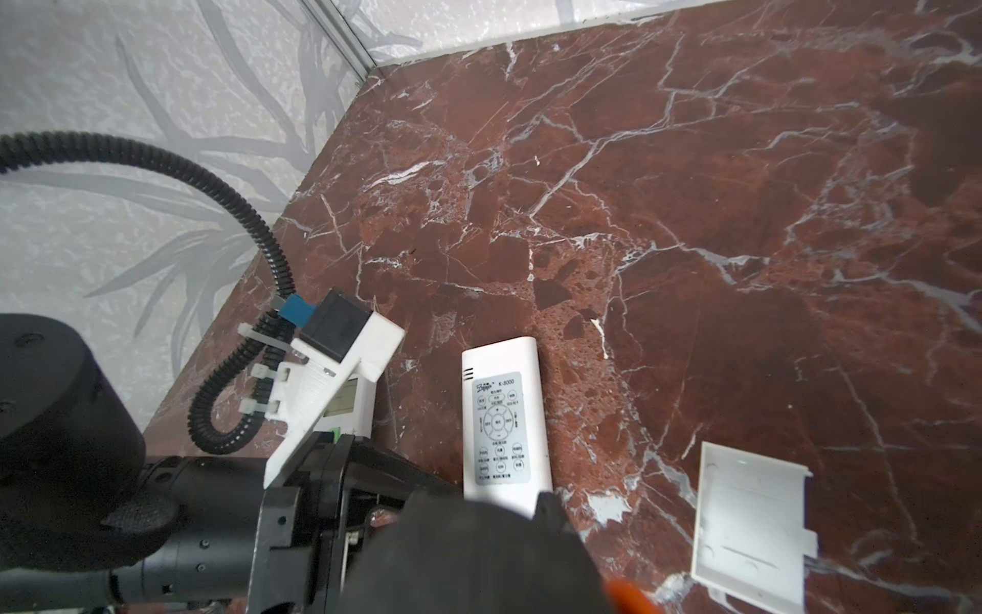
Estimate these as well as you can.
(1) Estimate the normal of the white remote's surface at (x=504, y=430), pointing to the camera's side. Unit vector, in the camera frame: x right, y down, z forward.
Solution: [-0.42, -0.40, -0.81]
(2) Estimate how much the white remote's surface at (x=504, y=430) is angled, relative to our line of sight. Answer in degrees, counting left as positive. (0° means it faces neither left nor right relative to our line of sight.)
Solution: 23
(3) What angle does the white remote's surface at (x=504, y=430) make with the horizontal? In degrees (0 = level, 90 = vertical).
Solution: 1°
